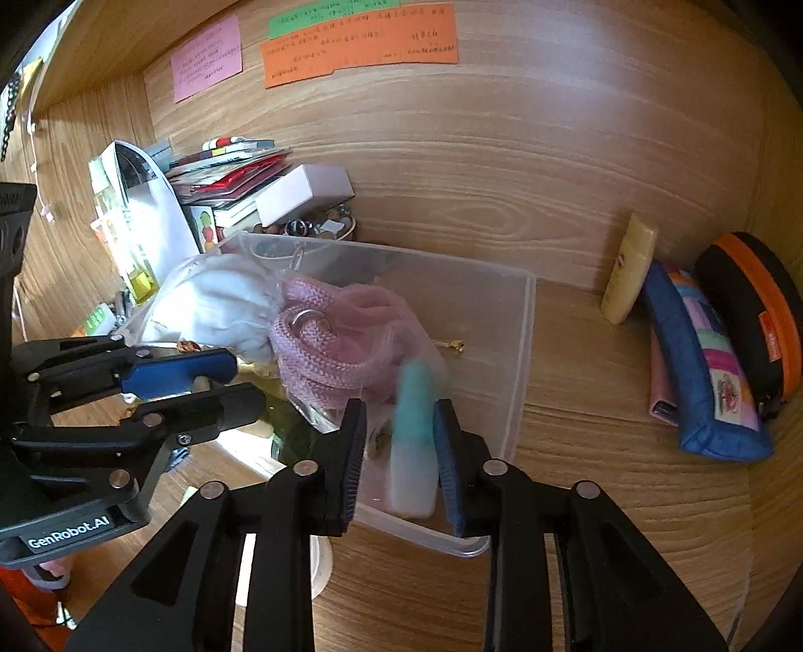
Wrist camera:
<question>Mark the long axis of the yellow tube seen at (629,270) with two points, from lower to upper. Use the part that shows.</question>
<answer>(609,321) and (645,217)</answer>
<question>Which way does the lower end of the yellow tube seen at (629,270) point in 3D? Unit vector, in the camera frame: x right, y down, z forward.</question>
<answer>(0.08, 0.74, 0.66)</answer>
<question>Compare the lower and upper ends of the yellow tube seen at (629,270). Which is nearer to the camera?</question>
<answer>The upper end</answer>
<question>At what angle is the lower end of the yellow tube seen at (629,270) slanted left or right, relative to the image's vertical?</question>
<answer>Left by 19 degrees</answer>
